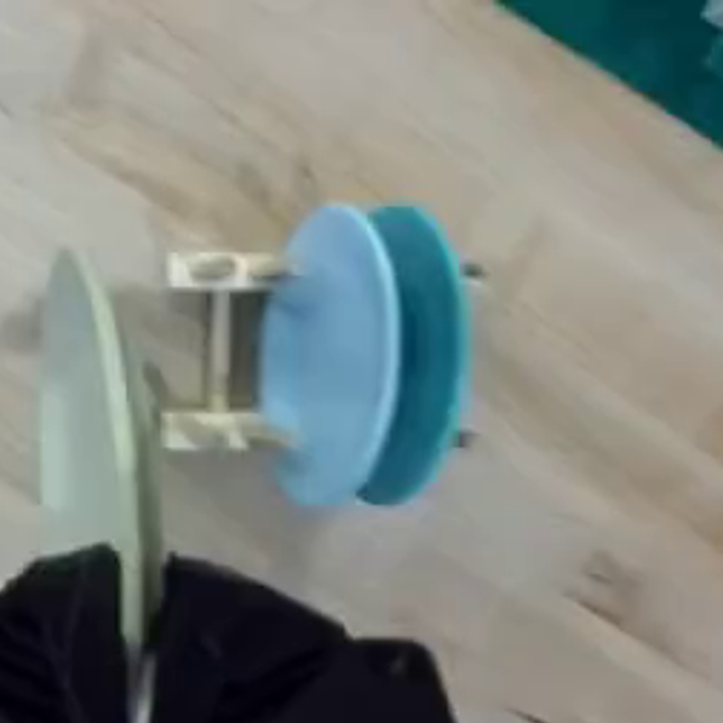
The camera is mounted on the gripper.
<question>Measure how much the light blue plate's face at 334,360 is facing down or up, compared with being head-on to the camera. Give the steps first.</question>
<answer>Normal (right, down, forward): [-0.88, -0.05, -0.47]
Result: up by 6°</answer>
